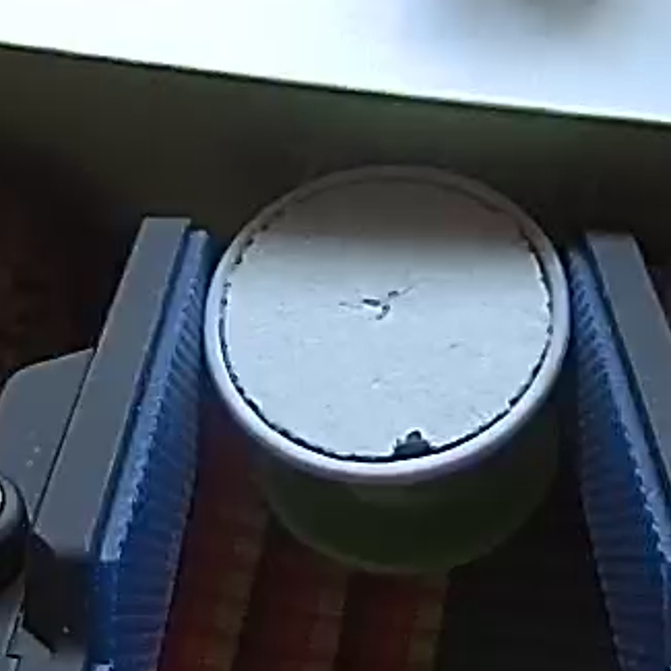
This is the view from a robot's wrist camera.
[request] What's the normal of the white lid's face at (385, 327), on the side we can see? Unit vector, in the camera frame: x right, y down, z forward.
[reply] x=-0.11, y=-0.42, z=-0.90
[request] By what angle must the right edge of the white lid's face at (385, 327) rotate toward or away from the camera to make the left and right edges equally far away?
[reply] Turn it away from the camera by 5°
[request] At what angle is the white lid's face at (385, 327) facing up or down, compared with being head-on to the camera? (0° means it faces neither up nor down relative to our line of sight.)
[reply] Up by 25°
